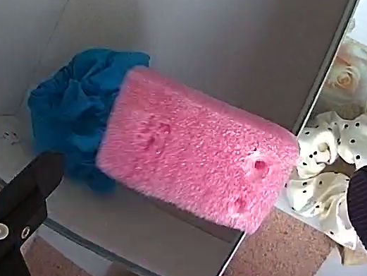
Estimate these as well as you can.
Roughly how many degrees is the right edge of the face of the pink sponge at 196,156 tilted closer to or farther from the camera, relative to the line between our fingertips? closer by 8°
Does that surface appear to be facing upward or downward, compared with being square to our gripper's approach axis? up
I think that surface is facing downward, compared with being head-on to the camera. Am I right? yes
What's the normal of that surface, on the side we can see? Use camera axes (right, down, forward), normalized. x=-0.10, y=0.17, z=-0.98
